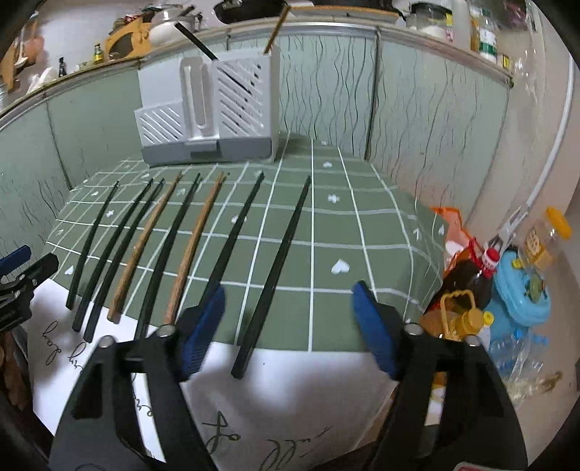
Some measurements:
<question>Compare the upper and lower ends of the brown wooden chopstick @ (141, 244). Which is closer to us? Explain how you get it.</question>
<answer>Ends: lower (111, 321); upper (181, 172)
Axis, upper to lower (right, down, forward): x=0.09, y=0.69, z=-0.72
Result: lower</answer>
